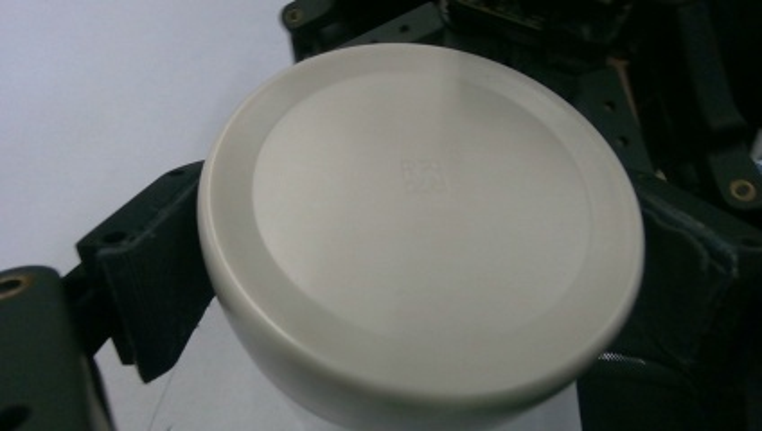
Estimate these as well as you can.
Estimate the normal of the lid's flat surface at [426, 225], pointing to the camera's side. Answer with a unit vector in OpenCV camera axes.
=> x=0.08, y=-0.50, z=-0.86
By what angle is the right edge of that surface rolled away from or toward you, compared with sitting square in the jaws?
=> away by 5°
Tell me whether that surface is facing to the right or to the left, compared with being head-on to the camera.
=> right
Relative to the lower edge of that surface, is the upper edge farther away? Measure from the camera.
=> yes
